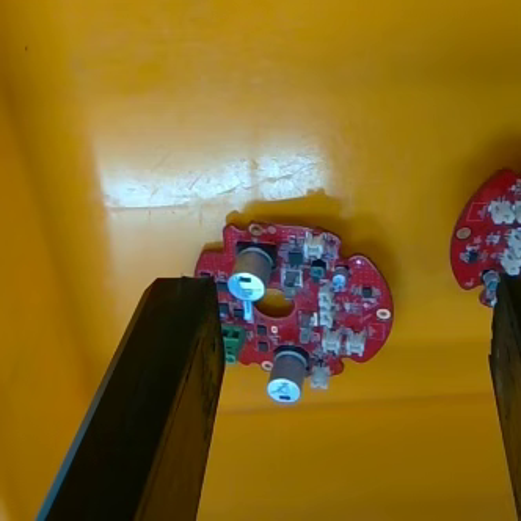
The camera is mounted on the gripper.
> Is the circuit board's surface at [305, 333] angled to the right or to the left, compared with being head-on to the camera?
To the left.
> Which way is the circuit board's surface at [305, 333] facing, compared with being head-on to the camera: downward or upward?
Downward.
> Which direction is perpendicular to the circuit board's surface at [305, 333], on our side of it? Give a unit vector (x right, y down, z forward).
(-0.23, 0.67, -0.70)
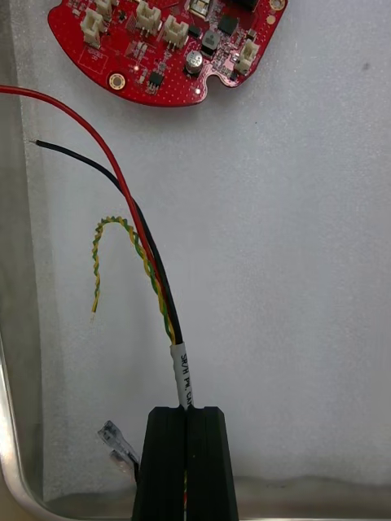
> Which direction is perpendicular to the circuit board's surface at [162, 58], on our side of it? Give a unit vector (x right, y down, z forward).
(0.07, 0.18, -0.98)
